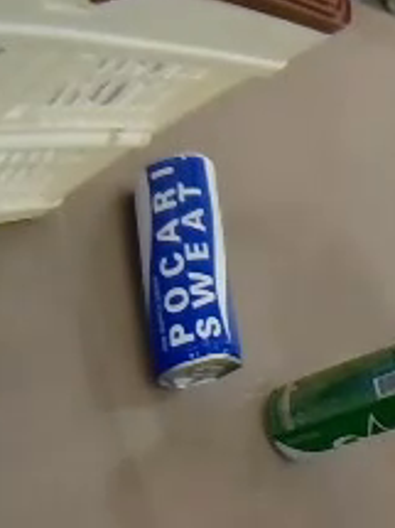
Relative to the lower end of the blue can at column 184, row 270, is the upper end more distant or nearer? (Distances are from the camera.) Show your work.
Ends: upper column 177, row 155; lower column 197, row 384
Axis, lower to upper (right, down, forward): (-0.12, -0.92, 0.38)
Result: more distant
